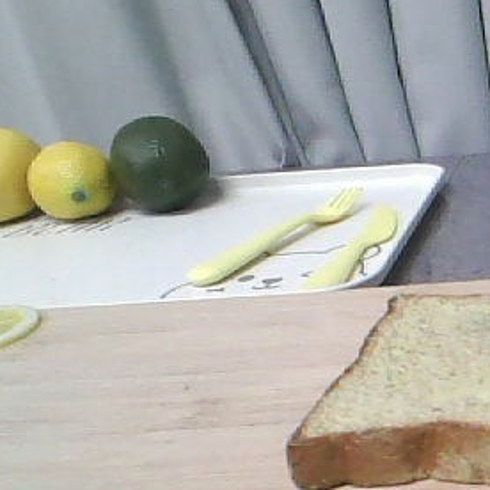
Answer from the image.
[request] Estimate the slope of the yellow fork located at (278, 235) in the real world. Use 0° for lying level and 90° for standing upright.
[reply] 1 deg.
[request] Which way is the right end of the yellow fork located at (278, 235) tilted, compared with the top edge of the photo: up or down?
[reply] Up.
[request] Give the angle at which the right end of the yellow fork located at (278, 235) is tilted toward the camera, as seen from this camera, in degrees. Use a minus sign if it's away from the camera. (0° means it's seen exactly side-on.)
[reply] -47
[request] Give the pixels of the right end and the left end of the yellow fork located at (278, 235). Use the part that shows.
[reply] (361, 193) and (189, 280)
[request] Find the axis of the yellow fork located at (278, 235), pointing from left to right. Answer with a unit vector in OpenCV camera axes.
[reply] x=0.63, y=-0.34, z=0.70
